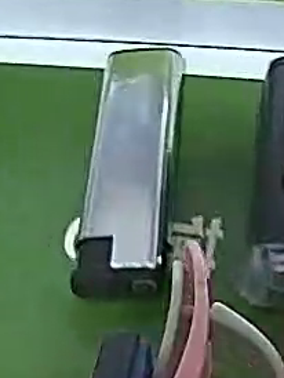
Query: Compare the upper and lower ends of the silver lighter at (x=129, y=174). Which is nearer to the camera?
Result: the lower end
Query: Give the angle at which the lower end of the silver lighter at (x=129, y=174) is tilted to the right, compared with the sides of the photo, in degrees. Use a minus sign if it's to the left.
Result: -8
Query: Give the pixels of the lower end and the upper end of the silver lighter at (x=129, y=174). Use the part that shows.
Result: (x=112, y=303) and (x=148, y=46)
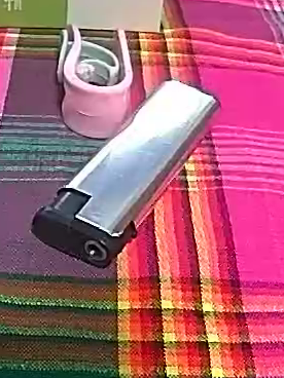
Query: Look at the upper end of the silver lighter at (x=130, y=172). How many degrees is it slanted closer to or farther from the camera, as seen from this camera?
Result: farther from the camera by 48 degrees
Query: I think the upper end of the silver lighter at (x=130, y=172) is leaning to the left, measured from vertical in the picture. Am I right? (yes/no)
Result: no
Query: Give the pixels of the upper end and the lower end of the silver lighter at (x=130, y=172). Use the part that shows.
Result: (x=198, y=84) and (x=62, y=260)
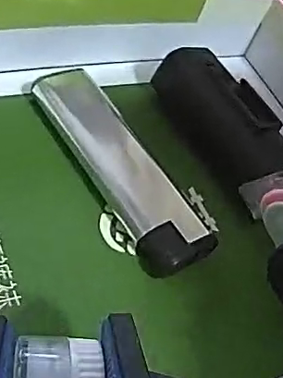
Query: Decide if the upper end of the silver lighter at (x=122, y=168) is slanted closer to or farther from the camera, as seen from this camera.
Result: farther from the camera
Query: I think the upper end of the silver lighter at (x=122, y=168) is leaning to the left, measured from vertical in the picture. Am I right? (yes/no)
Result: yes
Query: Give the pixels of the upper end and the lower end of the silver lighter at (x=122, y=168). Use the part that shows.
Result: (x=53, y=68) and (x=189, y=269)
